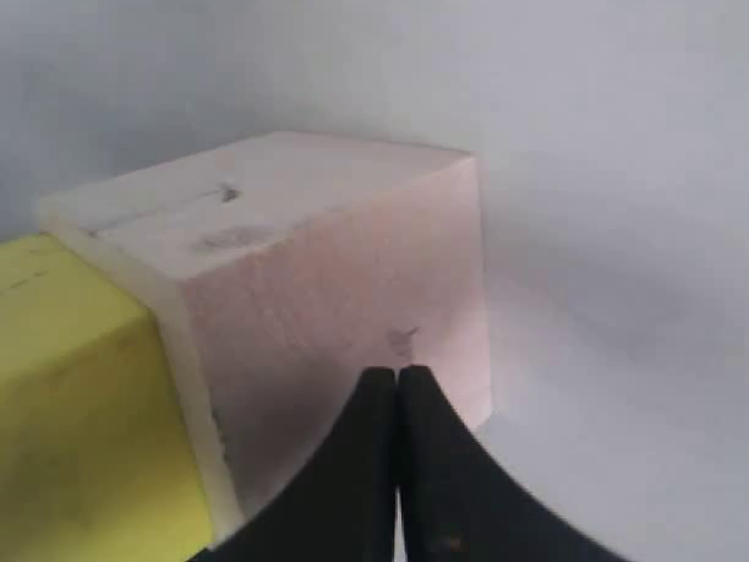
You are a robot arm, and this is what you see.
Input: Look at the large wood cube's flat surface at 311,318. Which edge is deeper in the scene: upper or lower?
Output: The lower edge.
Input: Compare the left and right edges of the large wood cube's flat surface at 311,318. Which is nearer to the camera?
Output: The left edge.
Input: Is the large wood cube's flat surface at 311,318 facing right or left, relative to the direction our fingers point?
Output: Right.
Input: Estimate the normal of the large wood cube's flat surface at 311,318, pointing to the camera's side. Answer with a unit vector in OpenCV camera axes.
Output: x=0.68, y=0.26, z=-0.69
